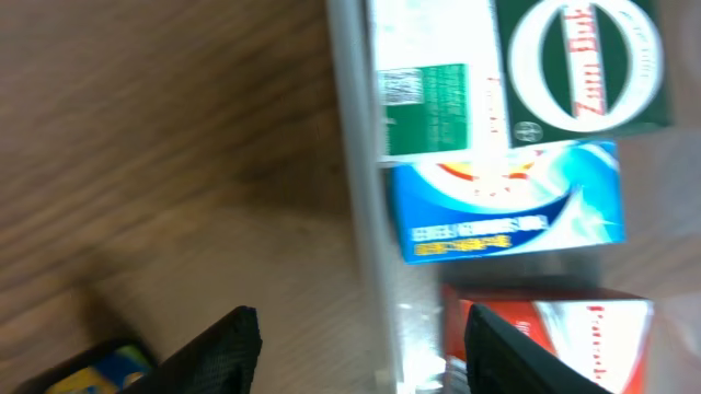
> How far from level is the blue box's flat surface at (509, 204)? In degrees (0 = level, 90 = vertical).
4°
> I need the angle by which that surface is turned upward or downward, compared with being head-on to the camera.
4° down
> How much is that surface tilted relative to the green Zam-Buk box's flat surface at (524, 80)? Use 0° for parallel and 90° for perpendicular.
2°
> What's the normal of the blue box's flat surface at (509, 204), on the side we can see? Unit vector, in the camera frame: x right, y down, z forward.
[-0.03, 0.05, -1.00]
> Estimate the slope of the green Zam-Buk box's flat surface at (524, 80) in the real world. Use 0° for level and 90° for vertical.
4°
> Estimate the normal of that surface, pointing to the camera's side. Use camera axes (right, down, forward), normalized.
[-0.06, 0.06, -1.00]
